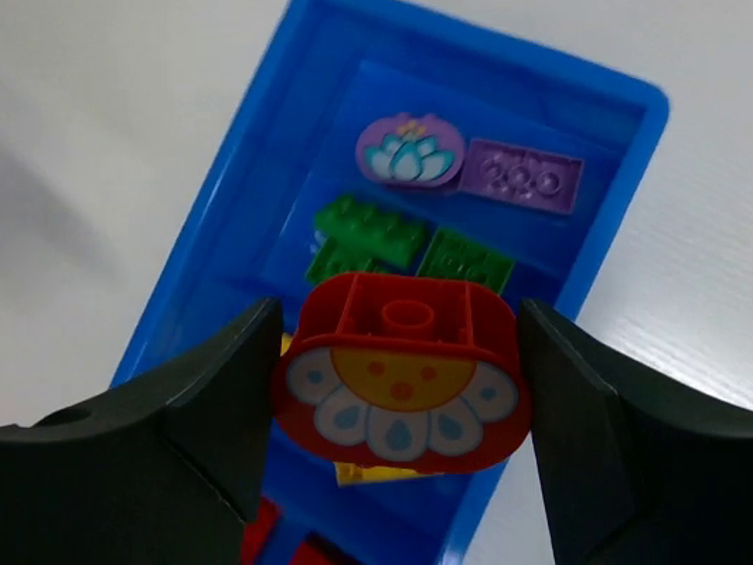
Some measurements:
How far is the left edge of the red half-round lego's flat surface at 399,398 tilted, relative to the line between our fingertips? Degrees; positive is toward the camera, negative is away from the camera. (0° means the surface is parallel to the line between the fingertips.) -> -5
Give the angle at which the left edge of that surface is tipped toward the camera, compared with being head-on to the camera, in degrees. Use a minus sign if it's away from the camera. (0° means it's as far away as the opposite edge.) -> -7
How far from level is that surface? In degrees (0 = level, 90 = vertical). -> 34°
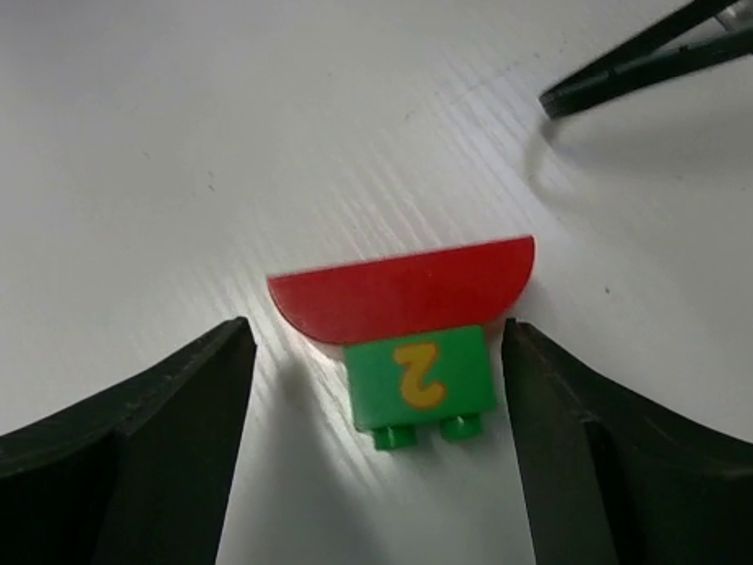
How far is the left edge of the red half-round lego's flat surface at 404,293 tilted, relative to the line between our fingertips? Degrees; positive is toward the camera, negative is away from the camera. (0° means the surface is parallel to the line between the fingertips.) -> -1
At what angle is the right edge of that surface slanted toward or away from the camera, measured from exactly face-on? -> 1° toward the camera
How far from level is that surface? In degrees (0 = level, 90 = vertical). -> 1°
